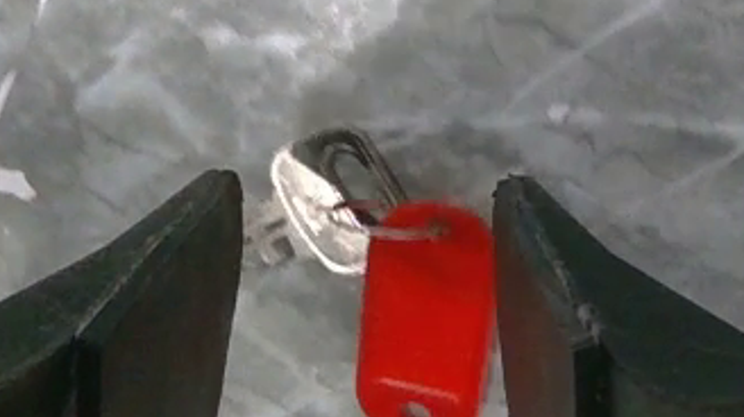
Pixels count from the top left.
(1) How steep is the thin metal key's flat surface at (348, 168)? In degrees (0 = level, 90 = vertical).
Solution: 5 degrees
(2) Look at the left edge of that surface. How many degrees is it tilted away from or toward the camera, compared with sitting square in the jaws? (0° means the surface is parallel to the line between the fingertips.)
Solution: away by 15 degrees
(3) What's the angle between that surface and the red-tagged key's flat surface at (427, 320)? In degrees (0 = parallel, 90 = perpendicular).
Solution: 4 degrees
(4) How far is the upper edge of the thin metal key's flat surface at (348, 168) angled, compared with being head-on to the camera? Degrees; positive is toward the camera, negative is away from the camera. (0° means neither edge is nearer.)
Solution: 20
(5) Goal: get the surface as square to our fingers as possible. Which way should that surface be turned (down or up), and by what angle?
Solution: turn it down by 36 degrees
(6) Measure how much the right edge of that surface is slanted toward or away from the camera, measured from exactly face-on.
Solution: toward by 19 degrees
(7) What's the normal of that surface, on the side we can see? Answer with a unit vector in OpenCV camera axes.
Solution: (-0.29, 0.36, -0.89)
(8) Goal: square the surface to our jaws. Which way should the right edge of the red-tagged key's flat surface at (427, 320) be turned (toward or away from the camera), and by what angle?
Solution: turn it away from the camera by 12 degrees
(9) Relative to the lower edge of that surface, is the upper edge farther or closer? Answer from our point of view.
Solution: closer
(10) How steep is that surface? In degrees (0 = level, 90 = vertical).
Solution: 9 degrees
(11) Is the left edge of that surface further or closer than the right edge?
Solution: further
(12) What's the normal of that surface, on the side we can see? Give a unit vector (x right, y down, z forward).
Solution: (-0.24, 0.33, -0.91)
